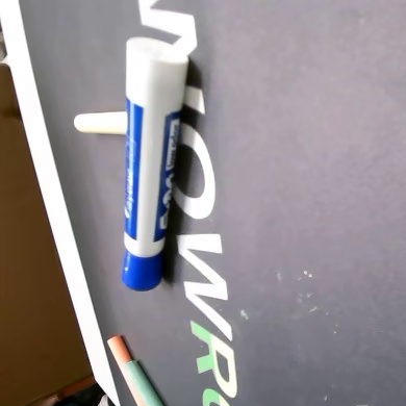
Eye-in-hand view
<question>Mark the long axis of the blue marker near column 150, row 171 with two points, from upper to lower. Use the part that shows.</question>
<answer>column 159, row 40 and column 142, row 289</answer>
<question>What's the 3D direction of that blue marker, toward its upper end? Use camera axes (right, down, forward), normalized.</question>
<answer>x=0.15, y=-0.78, z=-0.61</answer>
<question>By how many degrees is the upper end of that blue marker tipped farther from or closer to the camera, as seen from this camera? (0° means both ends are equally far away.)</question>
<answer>38° closer.</answer>
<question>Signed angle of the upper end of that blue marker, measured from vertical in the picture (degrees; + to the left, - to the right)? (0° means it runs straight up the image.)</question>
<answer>-4</answer>
